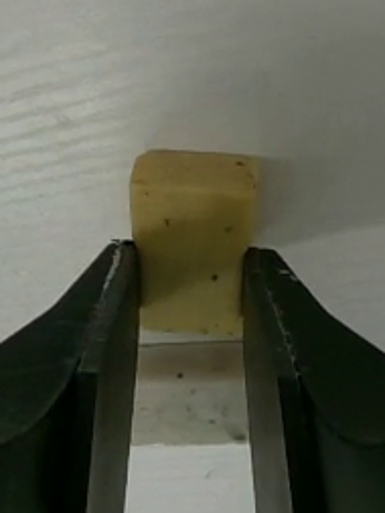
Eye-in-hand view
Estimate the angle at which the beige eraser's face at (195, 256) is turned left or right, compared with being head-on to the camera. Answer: 9 degrees left
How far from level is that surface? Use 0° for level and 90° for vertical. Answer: 2 degrees
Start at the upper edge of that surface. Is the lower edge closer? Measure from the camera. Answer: no
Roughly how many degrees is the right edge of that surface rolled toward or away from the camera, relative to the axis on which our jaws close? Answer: 7 degrees toward
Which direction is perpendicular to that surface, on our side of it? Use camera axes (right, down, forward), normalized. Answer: x=-0.12, y=0.64, z=-0.76
